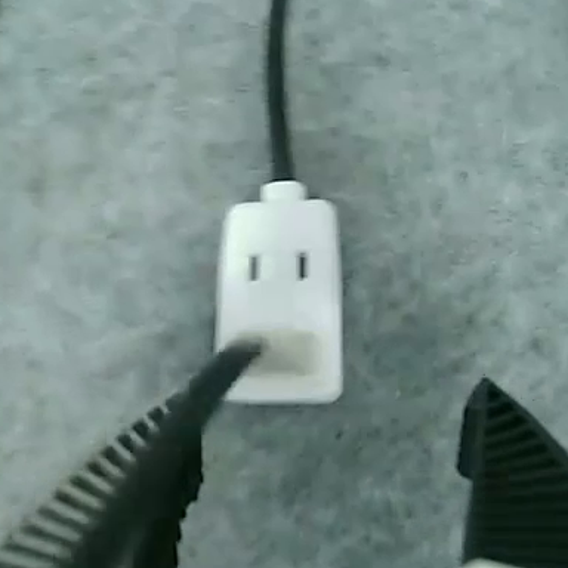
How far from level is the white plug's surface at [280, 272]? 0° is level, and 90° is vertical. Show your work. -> Normal (right, down, forward): [-0.10, -0.36, -0.93]
Up: [-0.09, -0.28, -0.96]
Result: 5 deg
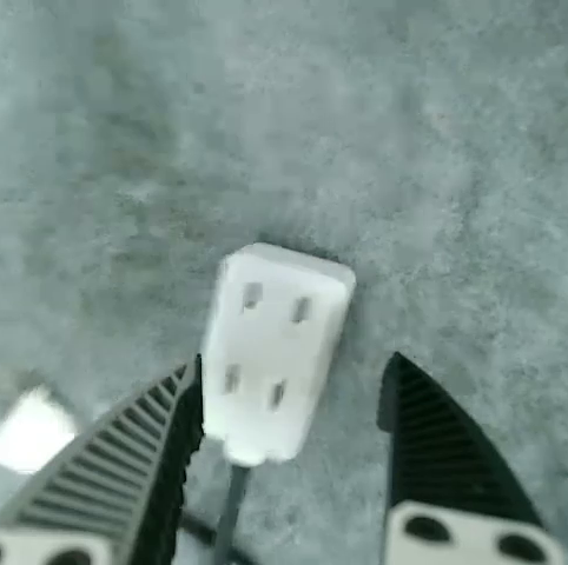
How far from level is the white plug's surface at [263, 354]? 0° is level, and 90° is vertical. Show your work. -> Normal (right, down, forward): [-0.17, 0.21, -0.96]
Up: [-0.16, 0.24, -0.96]
Result: 2 deg
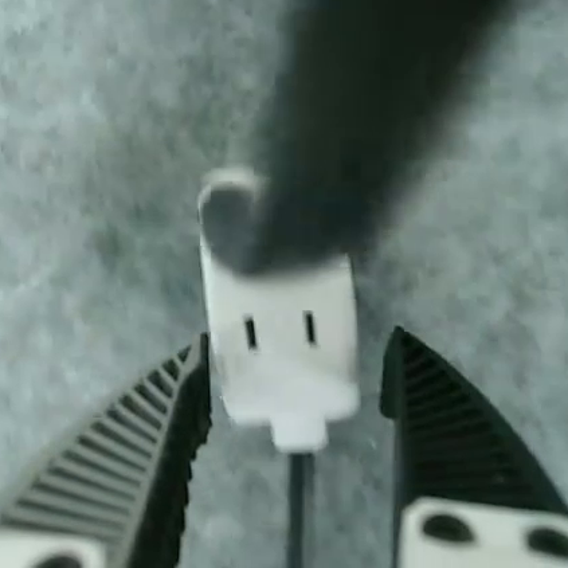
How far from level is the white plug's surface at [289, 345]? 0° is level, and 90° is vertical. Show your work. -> Normal (right, down, forward): [-0.05, 0.06, -1.00]
Up: [-0.13, 0.13, -0.98]
Result: 6 deg
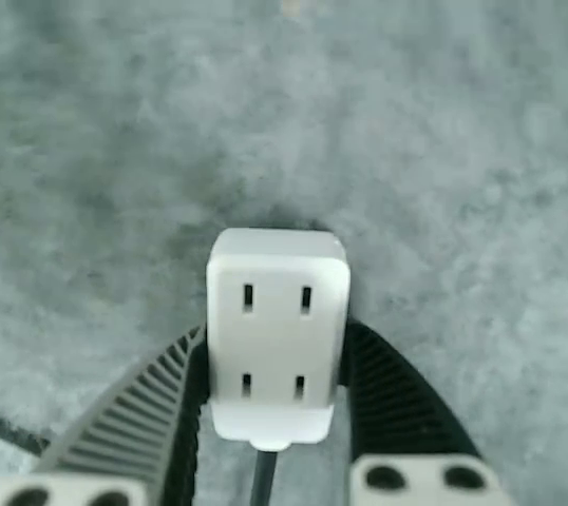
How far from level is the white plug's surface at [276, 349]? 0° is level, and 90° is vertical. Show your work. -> Normal (right, down, forward): [-0.04, 0.35, -0.93]
Up: [-0.05, 0.34, -0.94]
Result: 1 deg
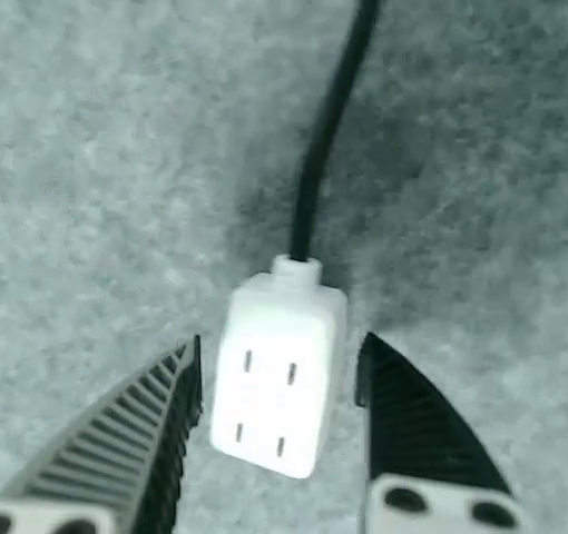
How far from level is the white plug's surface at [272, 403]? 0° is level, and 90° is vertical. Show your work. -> Normal (right, down, forward): [-0.31, 0.23, -0.92]
Up: [-0.32, 0.24, -0.92]
Result: 0 deg
